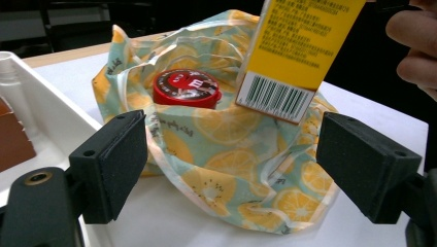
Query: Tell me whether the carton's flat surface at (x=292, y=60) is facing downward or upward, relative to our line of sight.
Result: down
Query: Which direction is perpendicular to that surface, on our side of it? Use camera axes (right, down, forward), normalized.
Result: [-0.13, 0.41, -0.90]
